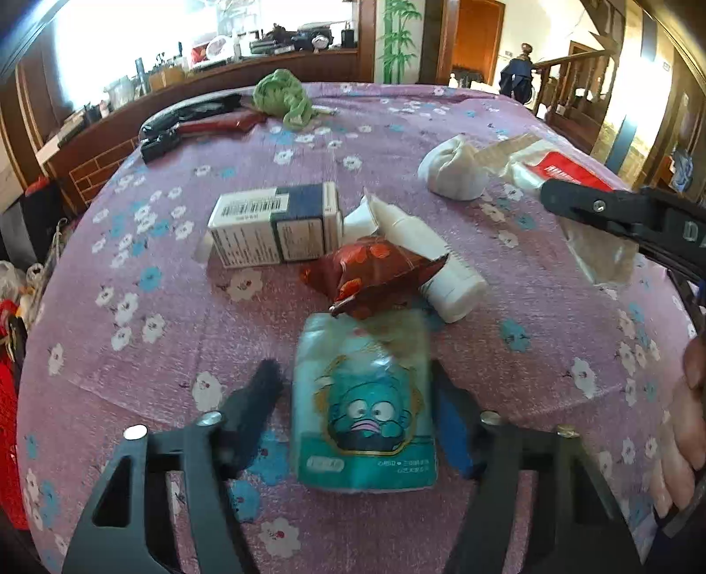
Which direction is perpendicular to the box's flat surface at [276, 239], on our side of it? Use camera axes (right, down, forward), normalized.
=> (0.08, 0.75, -0.66)
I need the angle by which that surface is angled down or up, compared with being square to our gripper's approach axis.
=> Down by 35 degrees.
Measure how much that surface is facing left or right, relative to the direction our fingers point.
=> Right by 5 degrees.
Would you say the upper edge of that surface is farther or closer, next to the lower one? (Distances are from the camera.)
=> Closer.
